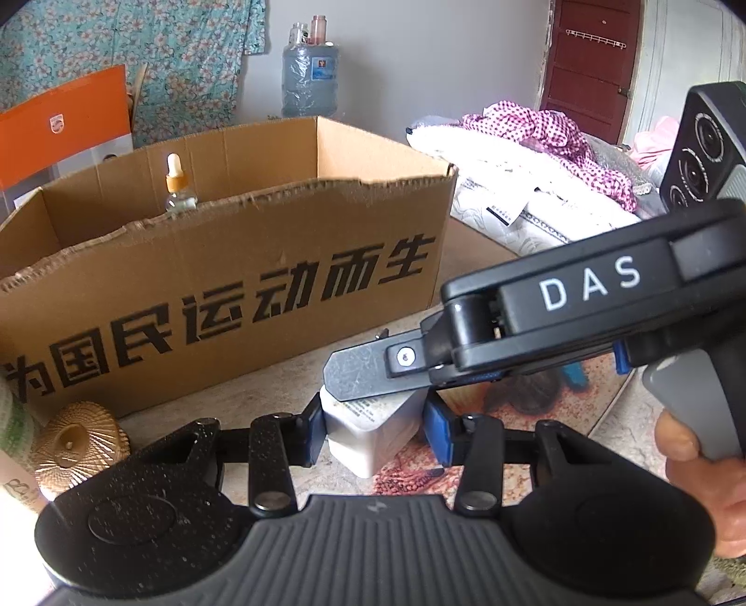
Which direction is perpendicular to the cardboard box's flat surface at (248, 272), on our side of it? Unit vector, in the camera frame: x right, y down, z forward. [0.51, 0.59, -0.63]
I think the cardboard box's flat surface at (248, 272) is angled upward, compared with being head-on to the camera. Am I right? no
